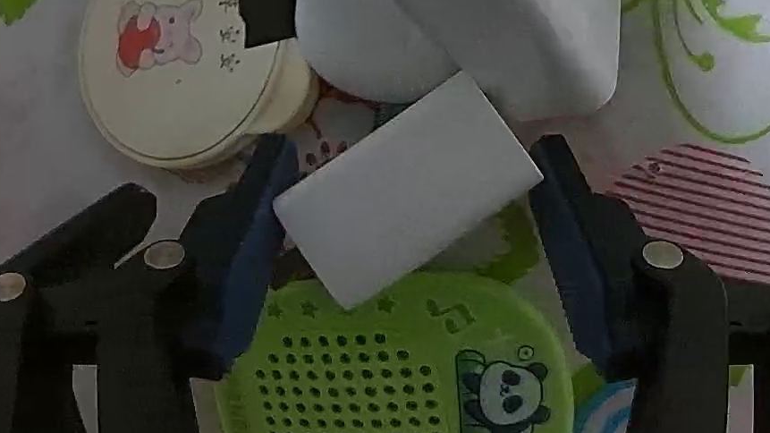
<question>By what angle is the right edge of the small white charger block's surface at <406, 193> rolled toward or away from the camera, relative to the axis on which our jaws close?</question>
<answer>3° toward</answer>
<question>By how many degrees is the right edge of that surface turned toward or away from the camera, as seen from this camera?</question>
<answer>3° toward</answer>
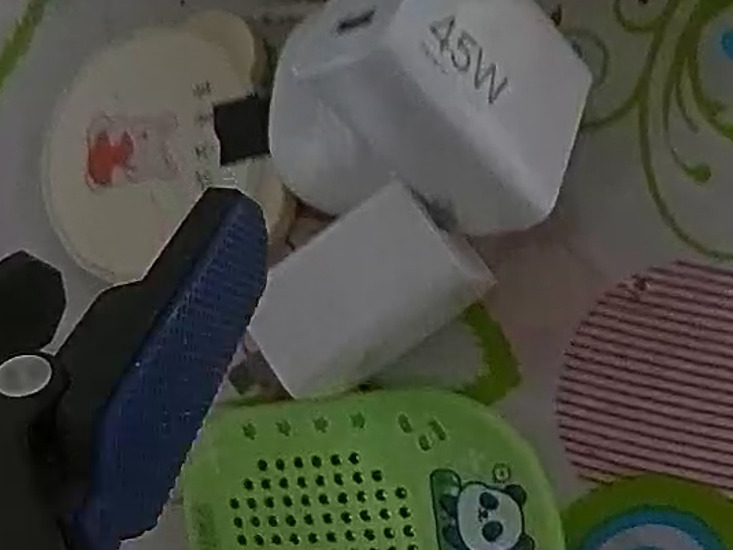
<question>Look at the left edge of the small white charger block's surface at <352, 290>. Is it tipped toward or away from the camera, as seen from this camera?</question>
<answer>away</answer>
